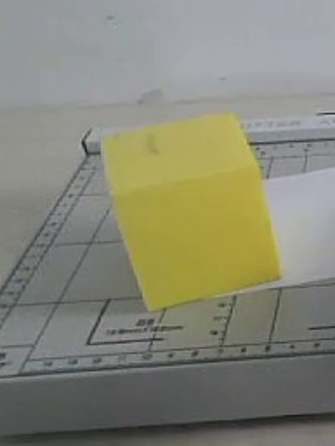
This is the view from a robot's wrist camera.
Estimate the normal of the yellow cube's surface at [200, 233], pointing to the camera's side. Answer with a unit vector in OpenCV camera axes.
x=0.10, y=0.47, z=-0.88
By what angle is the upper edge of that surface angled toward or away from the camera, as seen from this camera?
toward the camera by 29°
